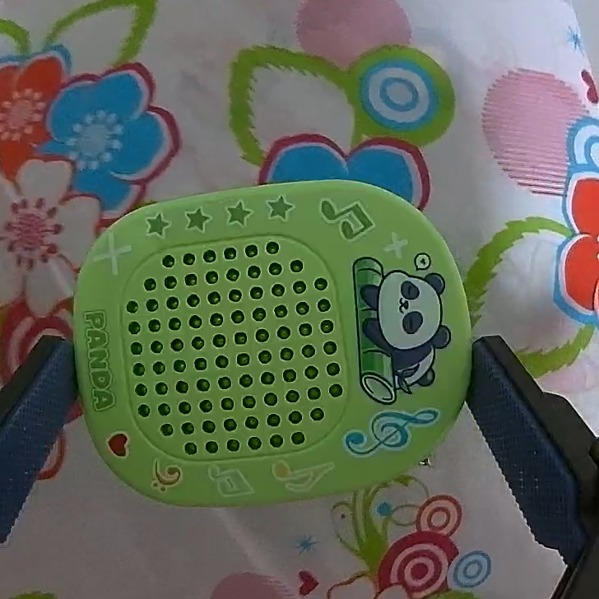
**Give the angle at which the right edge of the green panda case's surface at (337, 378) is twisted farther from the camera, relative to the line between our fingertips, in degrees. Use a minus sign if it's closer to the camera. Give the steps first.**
Normal (right, down, forward): x=0.02, y=-0.07, z=-1.00
Line between the fingertips: x=1.00, y=0.00, z=0.06
Result: -2

